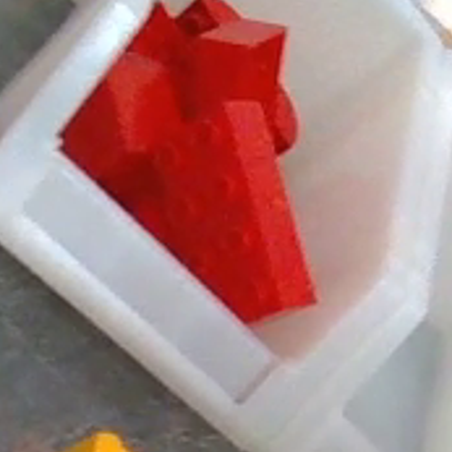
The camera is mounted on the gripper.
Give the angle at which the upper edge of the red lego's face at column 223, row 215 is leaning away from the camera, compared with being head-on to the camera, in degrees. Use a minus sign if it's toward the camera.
-1

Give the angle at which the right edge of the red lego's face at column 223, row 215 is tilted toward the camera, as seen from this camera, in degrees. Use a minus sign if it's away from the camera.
30

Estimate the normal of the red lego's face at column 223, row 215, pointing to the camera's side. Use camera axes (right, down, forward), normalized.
[-0.50, 0.02, -0.87]

